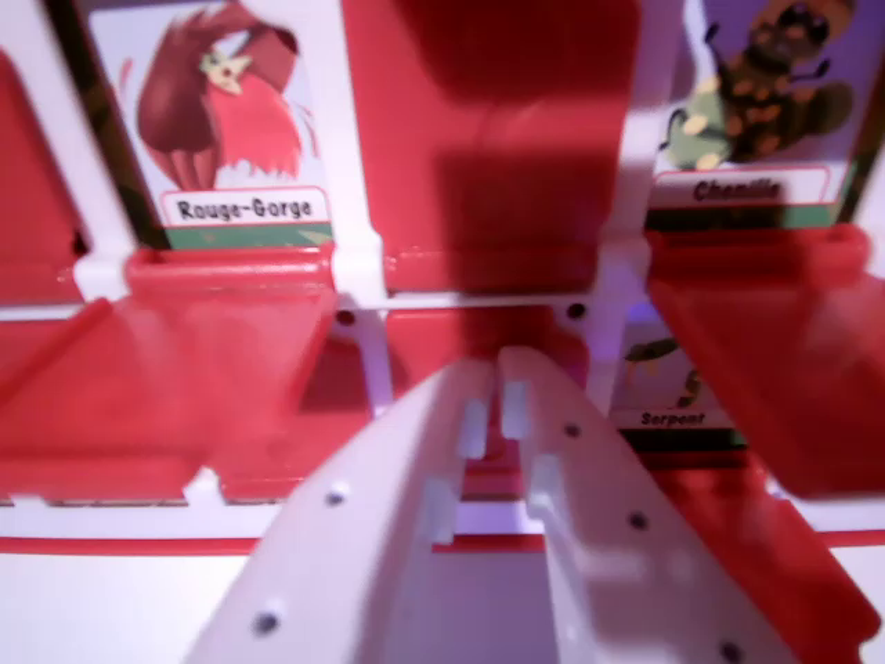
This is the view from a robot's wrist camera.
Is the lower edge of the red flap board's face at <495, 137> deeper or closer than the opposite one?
Deeper.

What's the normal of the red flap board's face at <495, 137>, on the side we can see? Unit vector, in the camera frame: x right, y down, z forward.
x=-0.04, y=0.56, z=-0.83

